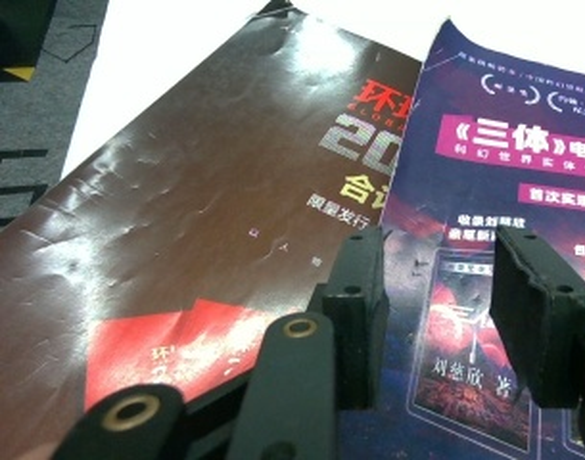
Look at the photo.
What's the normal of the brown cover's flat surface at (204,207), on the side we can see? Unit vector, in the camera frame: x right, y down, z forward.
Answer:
x=-0.06, y=-0.49, z=-0.87
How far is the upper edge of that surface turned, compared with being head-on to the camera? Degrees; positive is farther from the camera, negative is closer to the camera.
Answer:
33
